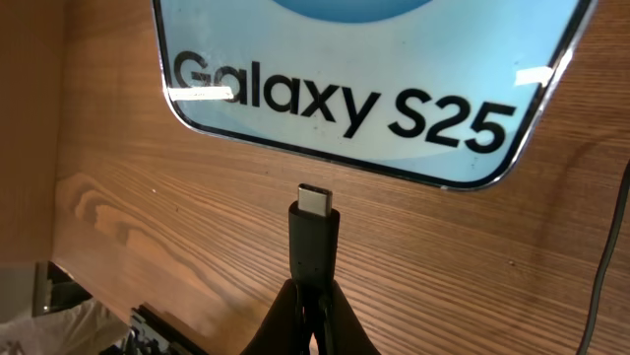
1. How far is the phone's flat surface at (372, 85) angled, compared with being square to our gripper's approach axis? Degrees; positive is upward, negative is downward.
-2
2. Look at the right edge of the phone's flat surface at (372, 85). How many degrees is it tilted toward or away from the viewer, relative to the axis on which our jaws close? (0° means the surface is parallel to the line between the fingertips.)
17° toward.
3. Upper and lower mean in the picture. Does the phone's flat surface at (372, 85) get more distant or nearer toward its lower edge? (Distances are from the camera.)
More distant.
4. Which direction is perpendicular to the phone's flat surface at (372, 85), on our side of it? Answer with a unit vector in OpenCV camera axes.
(-0.29, 0.42, -0.86)
